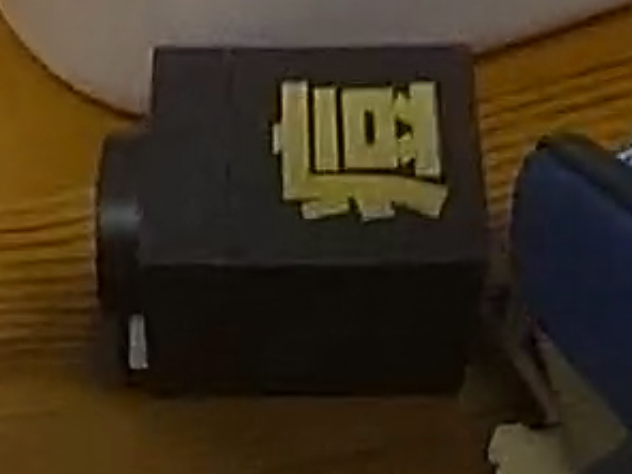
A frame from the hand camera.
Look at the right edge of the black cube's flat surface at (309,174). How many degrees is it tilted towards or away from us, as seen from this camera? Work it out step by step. Normal (right, down, forward): [0.05, -0.52, -0.85]
Result: Away by 3°.
